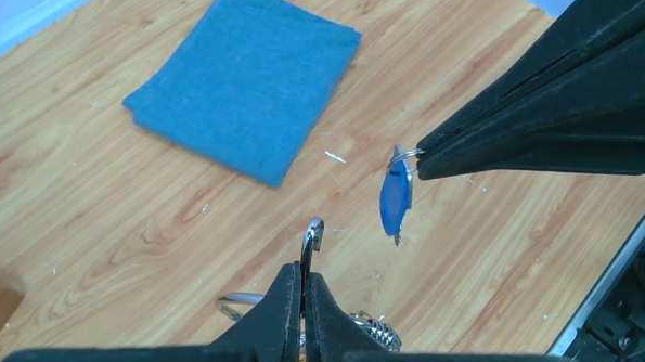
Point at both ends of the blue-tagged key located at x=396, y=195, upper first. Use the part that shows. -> x=403, y=146 and x=389, y=244
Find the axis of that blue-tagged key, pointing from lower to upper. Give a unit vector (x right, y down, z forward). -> [0.08, -0.98, -0.19]
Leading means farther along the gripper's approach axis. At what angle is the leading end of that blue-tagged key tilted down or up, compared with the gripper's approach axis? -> Up by 57 deg.
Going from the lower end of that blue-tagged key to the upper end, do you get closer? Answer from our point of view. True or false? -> True.
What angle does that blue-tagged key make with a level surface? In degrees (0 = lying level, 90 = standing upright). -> 40 deg.
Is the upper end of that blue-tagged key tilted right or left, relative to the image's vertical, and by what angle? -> Right by 8 deg.
